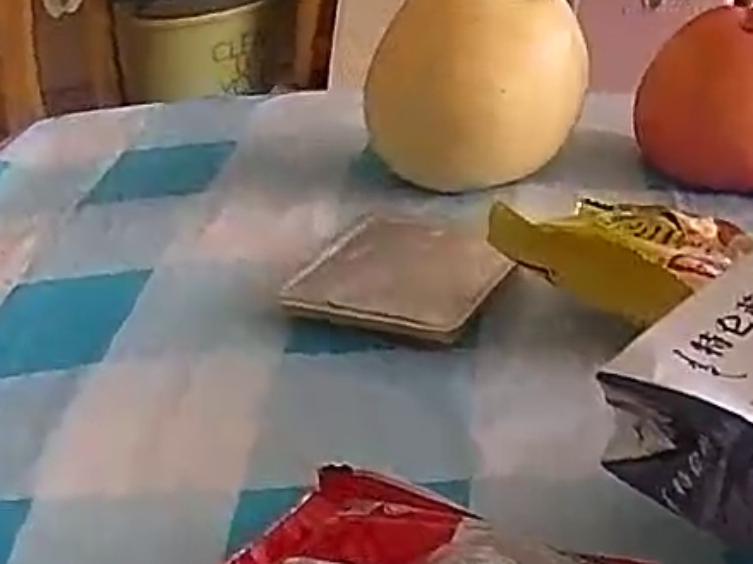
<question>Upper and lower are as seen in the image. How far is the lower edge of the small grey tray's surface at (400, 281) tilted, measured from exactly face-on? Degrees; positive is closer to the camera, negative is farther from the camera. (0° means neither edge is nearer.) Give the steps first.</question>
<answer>Normal (right, down, forward): x=-0.06, y=-0.87, z=-0.48
Result: 61</answer>
